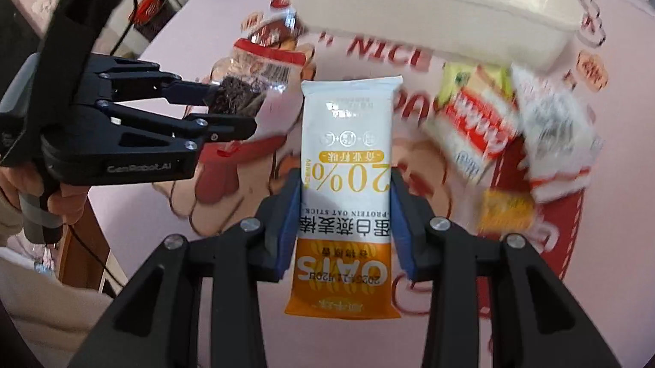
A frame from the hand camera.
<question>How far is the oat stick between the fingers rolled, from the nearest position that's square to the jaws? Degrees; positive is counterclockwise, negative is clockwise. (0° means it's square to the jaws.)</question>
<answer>-3</answer>
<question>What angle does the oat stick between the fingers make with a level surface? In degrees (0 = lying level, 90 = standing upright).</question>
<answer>10°</answer>
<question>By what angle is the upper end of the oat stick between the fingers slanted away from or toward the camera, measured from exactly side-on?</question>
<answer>1° away from the camera</answer>
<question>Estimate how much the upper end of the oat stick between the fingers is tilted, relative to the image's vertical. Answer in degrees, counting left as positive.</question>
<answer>-2</answer>
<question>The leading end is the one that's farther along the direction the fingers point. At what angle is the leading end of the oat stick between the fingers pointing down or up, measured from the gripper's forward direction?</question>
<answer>54° up</answer>
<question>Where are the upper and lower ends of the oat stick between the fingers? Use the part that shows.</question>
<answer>348,74 and 339,319</answer>
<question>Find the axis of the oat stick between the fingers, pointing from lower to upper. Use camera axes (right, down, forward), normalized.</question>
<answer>x=0.05, y=-1.00, z=0.07</answer>
